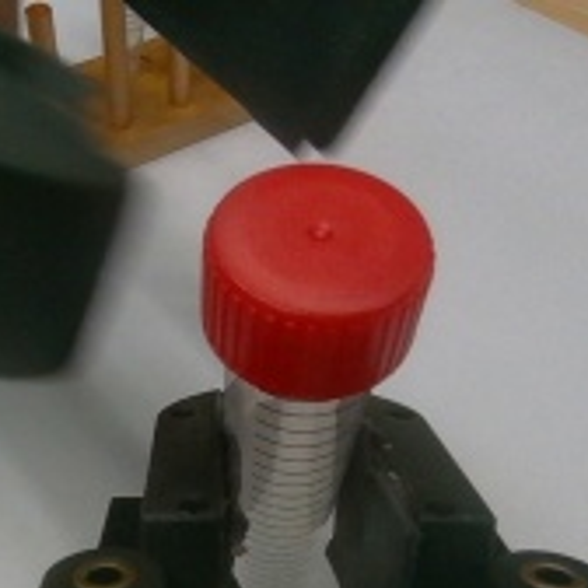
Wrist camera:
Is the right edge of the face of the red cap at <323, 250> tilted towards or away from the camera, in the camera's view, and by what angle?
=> 4° away from the camera
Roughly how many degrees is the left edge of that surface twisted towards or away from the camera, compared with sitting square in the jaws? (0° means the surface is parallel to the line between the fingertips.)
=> 4° away from the camera
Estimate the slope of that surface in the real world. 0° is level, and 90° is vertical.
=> 5°
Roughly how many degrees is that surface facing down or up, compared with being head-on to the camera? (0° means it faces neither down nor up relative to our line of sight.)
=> 46° up
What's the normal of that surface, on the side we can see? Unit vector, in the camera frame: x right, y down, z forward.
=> (0.02, -0.68, -0.73)
